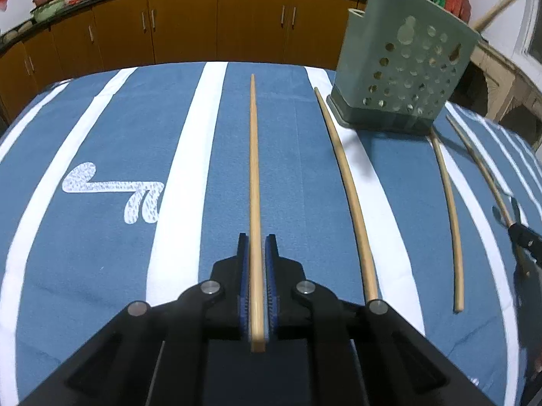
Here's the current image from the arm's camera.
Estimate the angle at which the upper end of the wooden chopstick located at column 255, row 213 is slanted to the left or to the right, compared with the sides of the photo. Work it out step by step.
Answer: Ends: upper column 252, row 74; lower column 259, row 351
Result: Left by 1°
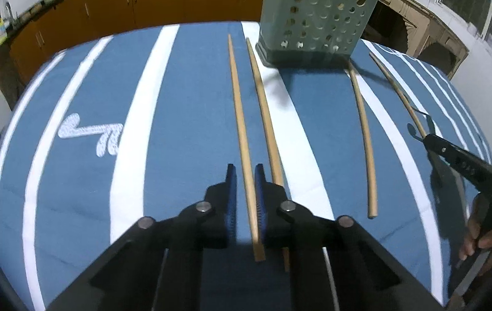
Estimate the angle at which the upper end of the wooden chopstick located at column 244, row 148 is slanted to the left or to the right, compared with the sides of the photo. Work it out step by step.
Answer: Ends: upper column 229, row 34; lower column 259, row 261
Result: Left by 8°
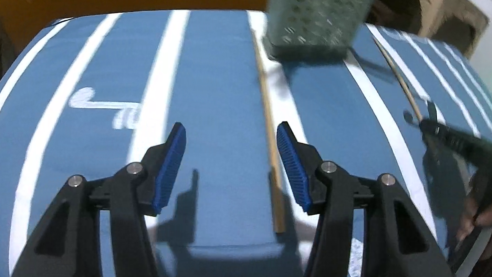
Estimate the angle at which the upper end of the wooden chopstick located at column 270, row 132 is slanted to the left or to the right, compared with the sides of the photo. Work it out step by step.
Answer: Ends: upper column 253, row 30; lower column 281, row 233
Result: Left by 8°
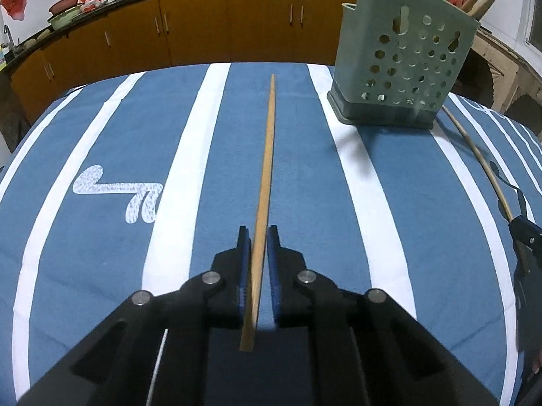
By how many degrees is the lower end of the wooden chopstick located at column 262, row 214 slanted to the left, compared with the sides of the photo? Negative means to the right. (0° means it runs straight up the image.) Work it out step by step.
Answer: Ends: lower column 248, row 351; upper column 274, row 74
Result: 5
